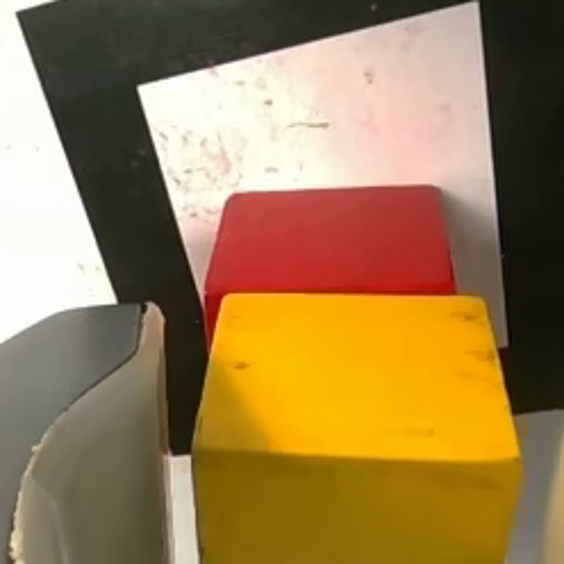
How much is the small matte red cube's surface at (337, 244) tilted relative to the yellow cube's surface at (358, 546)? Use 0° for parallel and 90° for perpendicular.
84°
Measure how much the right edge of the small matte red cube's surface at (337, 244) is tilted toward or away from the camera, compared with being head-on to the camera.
toward by 1°
